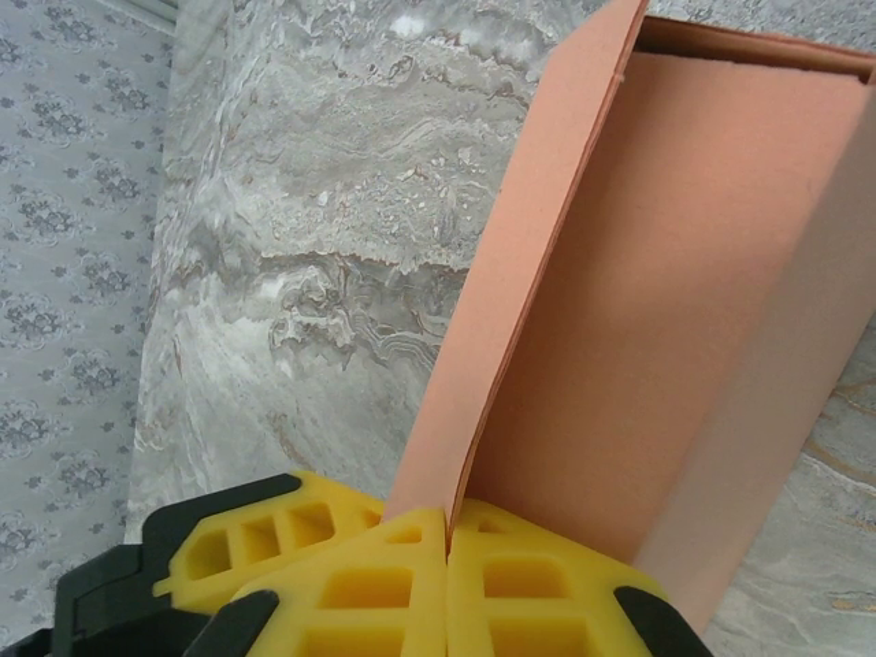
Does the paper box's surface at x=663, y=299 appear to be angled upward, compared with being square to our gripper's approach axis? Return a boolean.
true
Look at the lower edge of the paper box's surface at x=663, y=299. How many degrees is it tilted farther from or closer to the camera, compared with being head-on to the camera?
3° farther
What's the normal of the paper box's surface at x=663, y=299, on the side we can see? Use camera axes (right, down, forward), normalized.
[-0.34, 0.11, -0.93]
